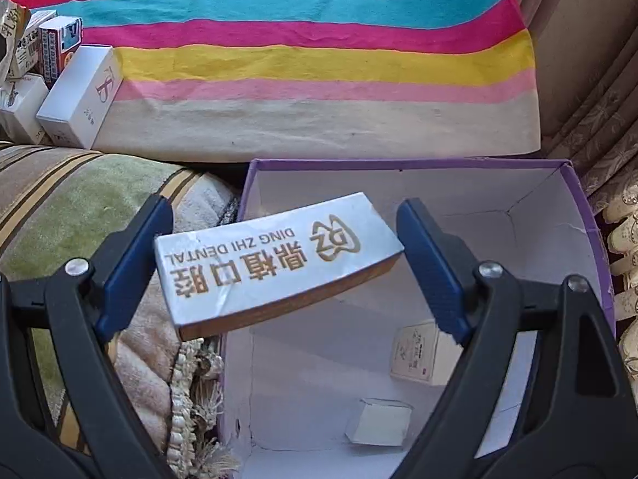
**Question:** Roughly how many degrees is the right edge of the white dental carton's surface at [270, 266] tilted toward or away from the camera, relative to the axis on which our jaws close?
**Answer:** away by 11°

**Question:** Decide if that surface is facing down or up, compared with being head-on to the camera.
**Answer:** up

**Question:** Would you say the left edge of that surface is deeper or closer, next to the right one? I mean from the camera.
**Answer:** closer

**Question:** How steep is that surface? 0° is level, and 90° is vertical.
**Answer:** 19°

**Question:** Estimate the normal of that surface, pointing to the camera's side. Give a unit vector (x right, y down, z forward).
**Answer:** [0.27, -0.56, -0.79]

